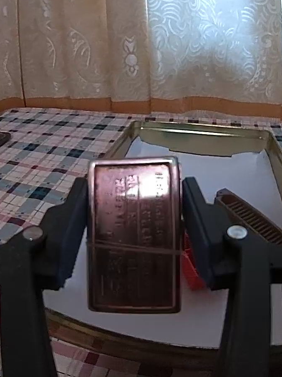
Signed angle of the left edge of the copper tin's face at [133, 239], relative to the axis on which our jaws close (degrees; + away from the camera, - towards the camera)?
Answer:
6
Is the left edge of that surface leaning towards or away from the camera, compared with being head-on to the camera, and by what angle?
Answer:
away by 5 degrees
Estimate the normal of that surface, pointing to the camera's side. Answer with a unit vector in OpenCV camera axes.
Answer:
[-0.07, -0.17, -0.98]
